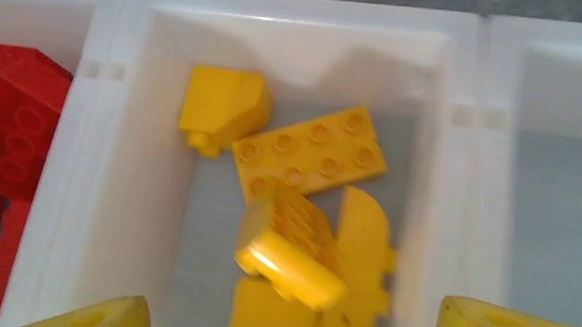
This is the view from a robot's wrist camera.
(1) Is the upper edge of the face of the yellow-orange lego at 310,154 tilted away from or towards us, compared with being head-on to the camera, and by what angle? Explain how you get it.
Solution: Normal (right, down, forward): [-0.08, -0.17, -0.98]
Result: 11 degrees away
